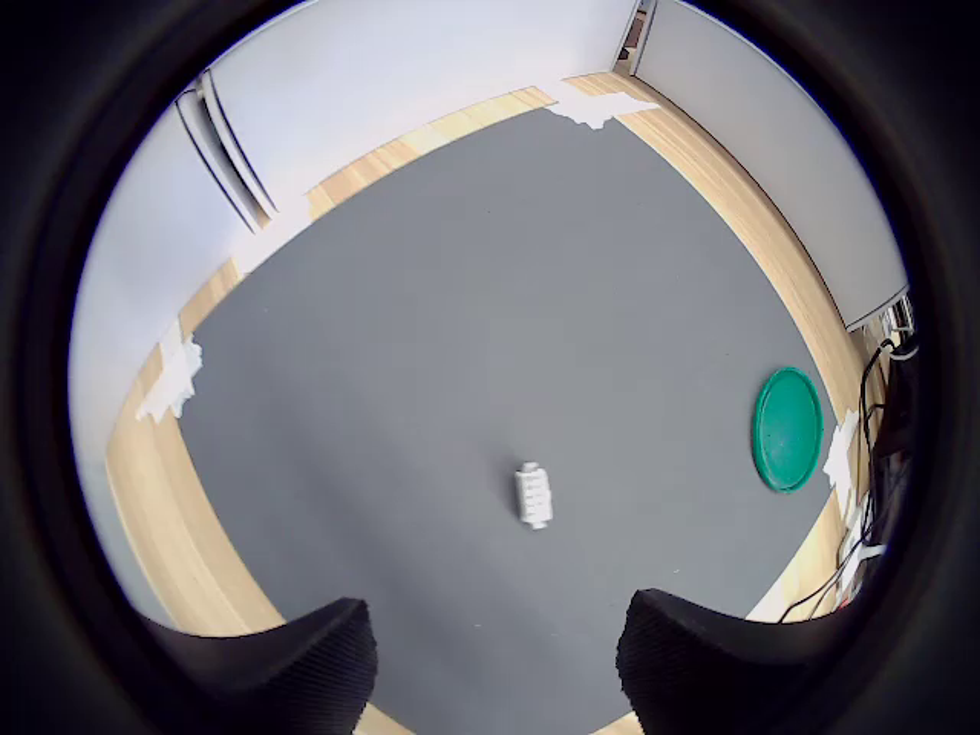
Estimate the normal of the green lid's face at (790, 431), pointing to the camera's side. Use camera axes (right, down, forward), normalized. [0.03, -0.24, -0.97]
